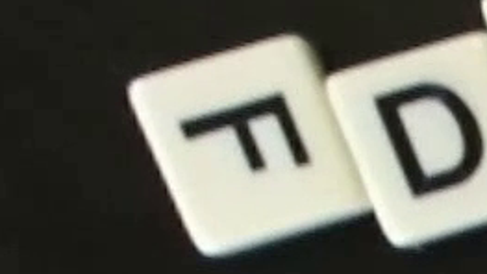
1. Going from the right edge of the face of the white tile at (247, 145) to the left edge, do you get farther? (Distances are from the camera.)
yes
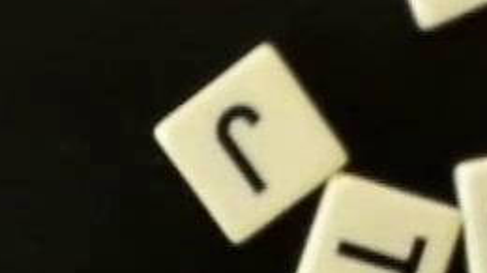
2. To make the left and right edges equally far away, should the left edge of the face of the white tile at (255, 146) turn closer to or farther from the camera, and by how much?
turn it farther from the camera by 3 degrees
